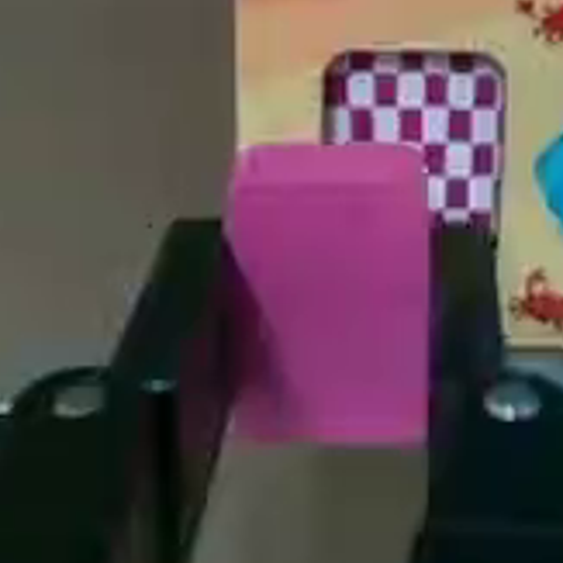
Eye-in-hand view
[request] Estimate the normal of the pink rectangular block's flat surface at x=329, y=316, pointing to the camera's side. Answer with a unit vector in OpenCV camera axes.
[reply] (0.02, 0.36, -0.93)
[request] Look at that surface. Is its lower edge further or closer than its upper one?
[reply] further
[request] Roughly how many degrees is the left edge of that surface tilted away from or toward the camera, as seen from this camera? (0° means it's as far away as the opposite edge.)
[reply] toward by 3°
